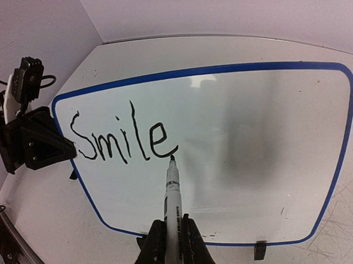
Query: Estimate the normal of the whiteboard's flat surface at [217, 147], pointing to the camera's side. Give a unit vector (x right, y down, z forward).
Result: x=-0.25, y=0.41, z=-0.88
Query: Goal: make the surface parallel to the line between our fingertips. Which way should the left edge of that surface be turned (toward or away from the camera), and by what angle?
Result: Turn it toward the camera by 16 degrees.
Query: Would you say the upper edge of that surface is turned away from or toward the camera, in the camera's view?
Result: Toward the camera.
